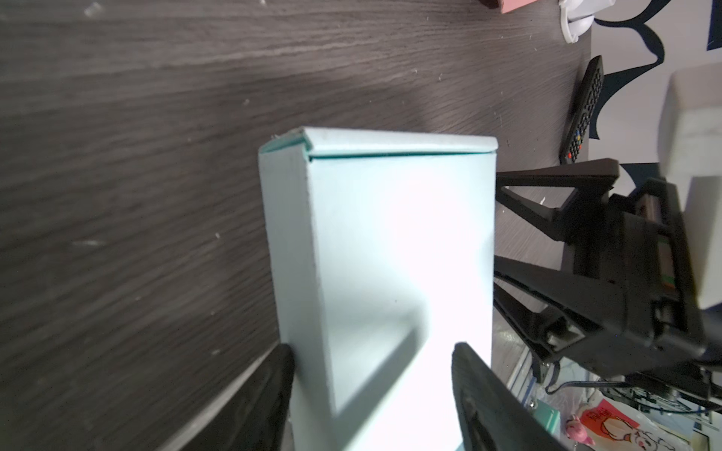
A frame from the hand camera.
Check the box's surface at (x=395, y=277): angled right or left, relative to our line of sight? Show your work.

Normal (right, down, forward): x=0.58, y=0.11, z=-0.81
Result: Right.

